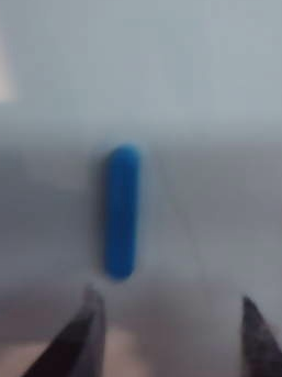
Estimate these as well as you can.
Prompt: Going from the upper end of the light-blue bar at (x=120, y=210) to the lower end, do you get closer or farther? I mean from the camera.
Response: farther

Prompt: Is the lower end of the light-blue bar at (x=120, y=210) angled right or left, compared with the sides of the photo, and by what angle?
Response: 3 degrees left

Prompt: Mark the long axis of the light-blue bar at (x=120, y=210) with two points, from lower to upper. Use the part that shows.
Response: (x=117, y=279) and (x=124, y=145)

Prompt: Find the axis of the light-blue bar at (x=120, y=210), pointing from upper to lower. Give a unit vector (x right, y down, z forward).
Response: x=-0.05, y=0.92, z=0.39

